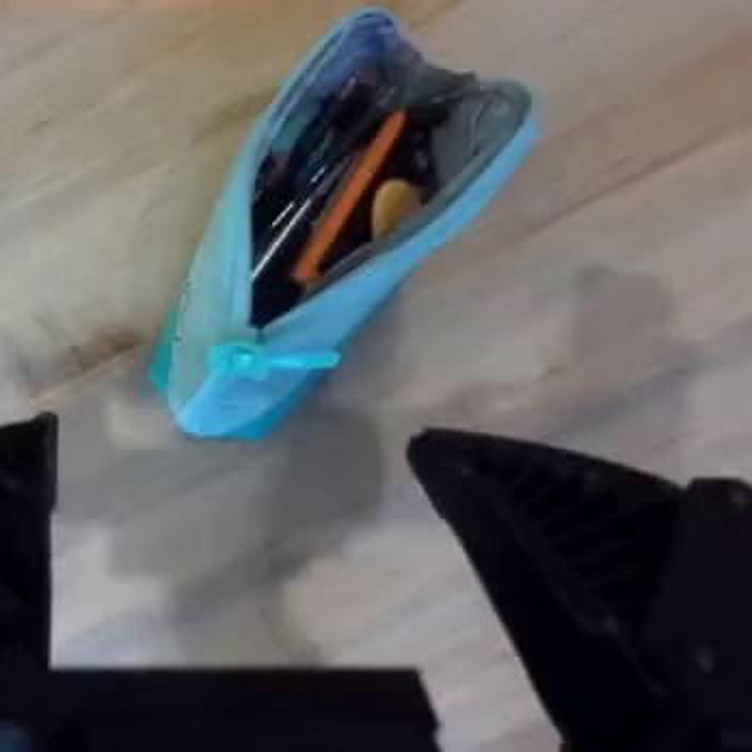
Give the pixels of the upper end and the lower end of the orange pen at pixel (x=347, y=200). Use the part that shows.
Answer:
(x=403, y=111) and (x=295, y=281)
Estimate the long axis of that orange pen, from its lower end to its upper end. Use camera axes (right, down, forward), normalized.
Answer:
[0.47, -0.83, 0.30]
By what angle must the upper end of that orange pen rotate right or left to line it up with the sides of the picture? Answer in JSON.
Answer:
{"turn": "left", "degrees": 33}
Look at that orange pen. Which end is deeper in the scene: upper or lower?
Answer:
The upper end
